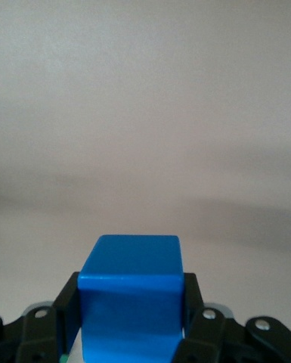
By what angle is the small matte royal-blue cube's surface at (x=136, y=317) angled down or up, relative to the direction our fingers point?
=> 0°
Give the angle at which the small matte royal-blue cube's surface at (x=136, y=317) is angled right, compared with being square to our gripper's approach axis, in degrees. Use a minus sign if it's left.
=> -2
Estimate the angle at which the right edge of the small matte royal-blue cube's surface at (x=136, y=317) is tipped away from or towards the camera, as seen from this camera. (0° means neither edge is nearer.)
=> 6° towards the camera
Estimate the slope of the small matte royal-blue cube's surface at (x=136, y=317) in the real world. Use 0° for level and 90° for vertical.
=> 11°
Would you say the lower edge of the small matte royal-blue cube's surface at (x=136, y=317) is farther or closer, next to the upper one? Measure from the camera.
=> Farther
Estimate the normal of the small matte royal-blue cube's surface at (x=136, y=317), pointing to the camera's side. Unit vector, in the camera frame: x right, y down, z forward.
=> (-0.06, 0.12, -0.99)
